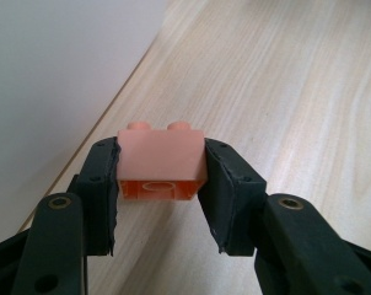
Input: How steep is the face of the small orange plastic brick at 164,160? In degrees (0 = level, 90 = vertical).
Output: 5 degrees
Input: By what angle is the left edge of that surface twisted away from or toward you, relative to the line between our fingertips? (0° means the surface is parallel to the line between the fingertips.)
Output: 3 degrees away from me
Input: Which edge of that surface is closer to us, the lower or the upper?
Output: the lower edge
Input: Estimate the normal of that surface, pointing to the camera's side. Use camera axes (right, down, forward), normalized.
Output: x=0.11, y=-0.36, z=-0.93
